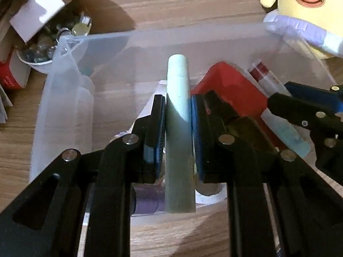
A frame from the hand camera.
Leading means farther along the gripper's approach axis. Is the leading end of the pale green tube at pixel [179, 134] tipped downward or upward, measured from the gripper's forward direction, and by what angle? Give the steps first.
Ends: upper [177, 54]; lower [180, 212]
Axis, lower to upper (right, down, forward): [0.00, -0.97, 0.22]
Fingers: [0.02, -0.61, 0.79]
Result: Up by 40 deg
